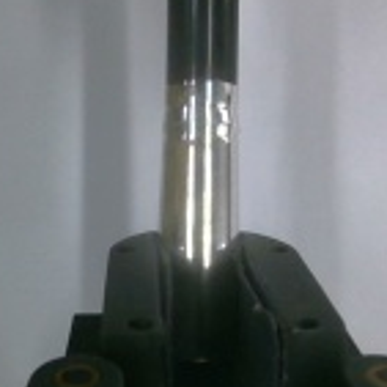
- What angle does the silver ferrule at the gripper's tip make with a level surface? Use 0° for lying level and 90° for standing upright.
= 13 degrees
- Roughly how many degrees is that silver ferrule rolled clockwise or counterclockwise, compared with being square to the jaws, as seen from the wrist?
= CW by 1 degree
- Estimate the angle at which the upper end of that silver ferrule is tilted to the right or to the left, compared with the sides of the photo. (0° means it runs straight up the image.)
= right by 2 degrees
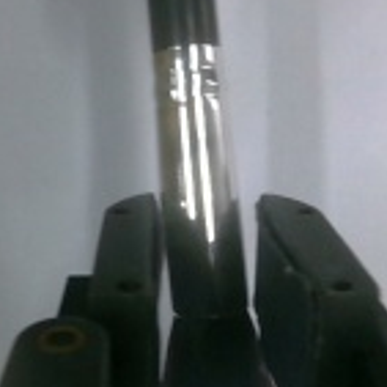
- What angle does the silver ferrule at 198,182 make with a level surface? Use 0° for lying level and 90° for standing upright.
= 5 degrees
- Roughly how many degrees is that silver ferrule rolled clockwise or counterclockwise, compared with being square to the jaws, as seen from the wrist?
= CCW by 8 degrees
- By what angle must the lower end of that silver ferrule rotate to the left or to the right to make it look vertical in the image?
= turn it left by 8 degrees
